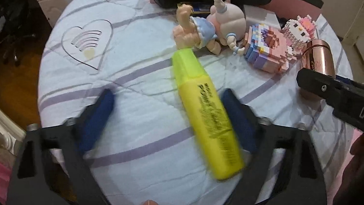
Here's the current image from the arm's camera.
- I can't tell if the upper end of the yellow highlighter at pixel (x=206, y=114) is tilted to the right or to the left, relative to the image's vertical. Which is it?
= left
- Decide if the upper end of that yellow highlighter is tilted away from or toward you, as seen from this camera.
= away
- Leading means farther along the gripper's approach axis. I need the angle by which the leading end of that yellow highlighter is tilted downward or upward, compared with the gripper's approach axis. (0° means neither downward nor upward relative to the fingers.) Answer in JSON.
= {"direction": "up", "degrees": 34}
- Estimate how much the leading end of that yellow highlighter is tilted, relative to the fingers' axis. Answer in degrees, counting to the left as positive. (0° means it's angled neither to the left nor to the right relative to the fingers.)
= 18
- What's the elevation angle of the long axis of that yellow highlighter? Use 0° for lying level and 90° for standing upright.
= 1°
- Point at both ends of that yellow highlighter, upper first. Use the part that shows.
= (x=178, y=49) and (x=230, y=177)
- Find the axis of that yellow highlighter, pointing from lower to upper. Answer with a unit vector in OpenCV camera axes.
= (-0.32, -0.90, 0.30)
